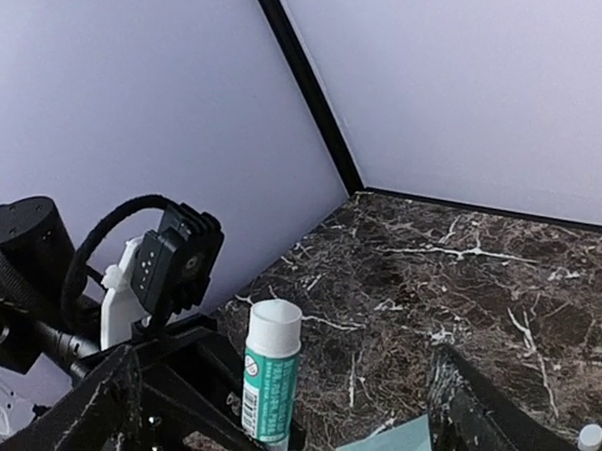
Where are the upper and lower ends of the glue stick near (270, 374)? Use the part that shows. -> (277, 299) and (262, 449)
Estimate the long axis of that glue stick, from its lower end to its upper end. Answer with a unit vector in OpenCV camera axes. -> (0.09, -0.97, -0.22)
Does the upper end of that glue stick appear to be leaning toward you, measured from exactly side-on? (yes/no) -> yes
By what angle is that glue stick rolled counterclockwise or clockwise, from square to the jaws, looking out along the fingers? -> 6 deg clockwise
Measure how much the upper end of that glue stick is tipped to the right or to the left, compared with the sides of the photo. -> 6 deg to the right
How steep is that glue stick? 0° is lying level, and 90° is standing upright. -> 55 deg
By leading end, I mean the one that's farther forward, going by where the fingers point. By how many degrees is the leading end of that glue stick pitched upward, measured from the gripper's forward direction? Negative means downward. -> 68
